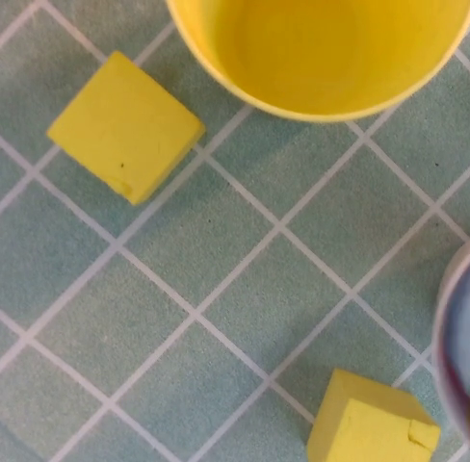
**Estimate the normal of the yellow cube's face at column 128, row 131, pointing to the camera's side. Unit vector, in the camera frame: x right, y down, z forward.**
x=-0.02, y=0.05, z=-1.00

